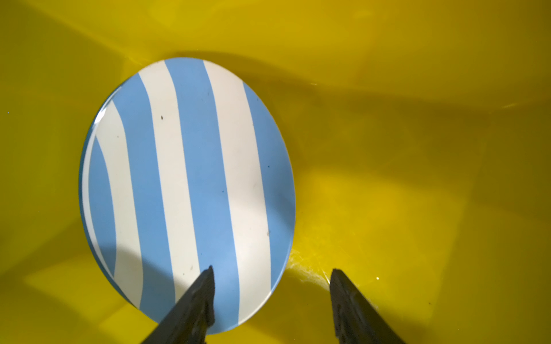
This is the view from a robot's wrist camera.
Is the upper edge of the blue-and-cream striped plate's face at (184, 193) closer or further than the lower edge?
Closer.
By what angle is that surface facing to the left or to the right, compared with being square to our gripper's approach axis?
Left by 21°.
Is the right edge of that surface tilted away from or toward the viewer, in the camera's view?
Toward.
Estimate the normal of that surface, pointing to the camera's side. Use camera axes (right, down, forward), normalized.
(-0.30, 0.08, -0.95)
